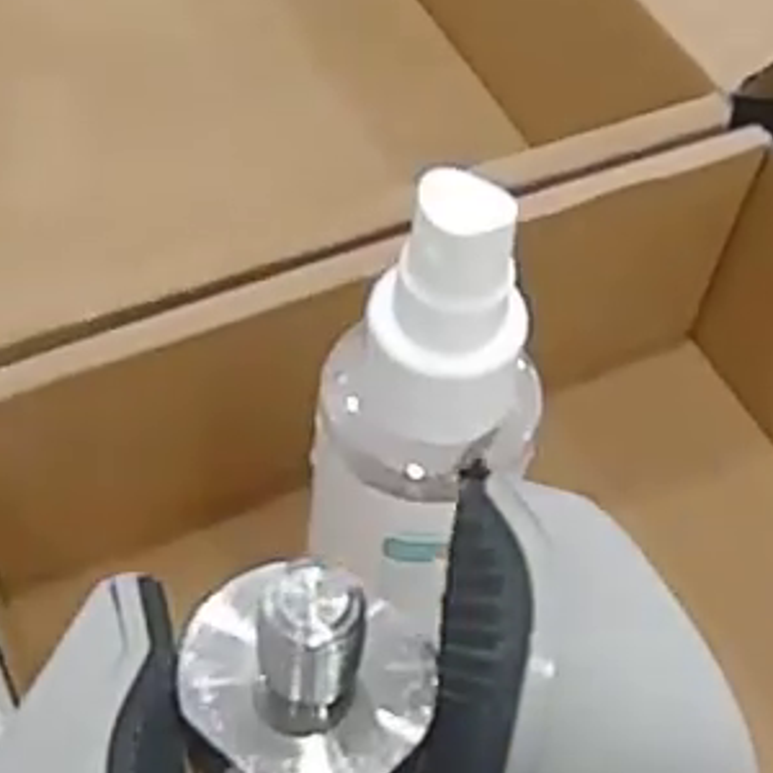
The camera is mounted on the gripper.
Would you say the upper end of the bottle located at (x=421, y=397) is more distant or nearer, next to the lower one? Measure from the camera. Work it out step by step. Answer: Ends: upper (x=492, y=178); lower (x=352, y=607)
Axis, lower to upper (right, down, forward): x=0.22, y=-0.74, z=-0.64
Result: Nearer.
